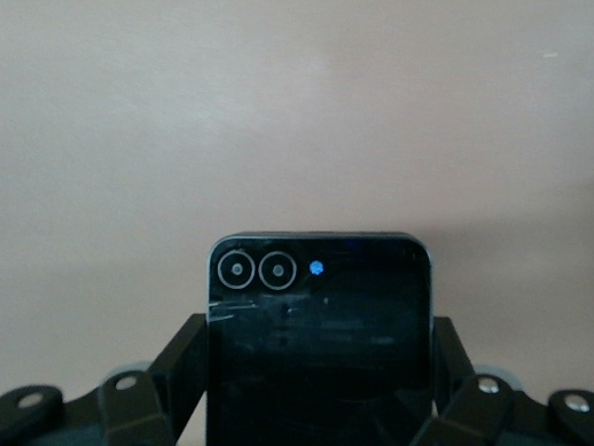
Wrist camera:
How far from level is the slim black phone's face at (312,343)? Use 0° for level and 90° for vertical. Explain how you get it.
Normal (right, down, forward): [-0.13, 0.00, -0.99]
Up: [-0.05, 0.13, -0.99]
Result: 9 degrees
